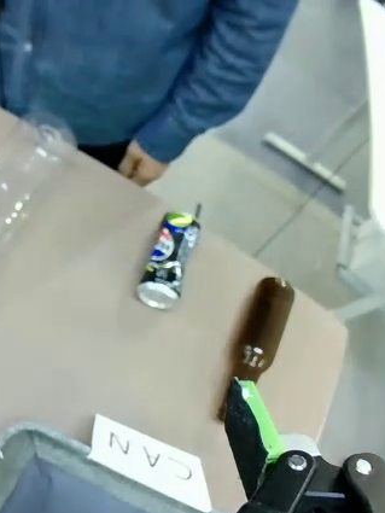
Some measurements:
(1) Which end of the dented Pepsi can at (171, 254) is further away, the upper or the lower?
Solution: Upper.
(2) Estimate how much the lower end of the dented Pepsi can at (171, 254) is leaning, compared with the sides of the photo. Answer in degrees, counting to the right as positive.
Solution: -21
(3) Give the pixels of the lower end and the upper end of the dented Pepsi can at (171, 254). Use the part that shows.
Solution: (151, 306) and (191, 202)
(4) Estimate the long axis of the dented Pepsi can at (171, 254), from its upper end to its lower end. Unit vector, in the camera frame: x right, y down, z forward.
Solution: x=-0.29, y=0.80, z=-0.52
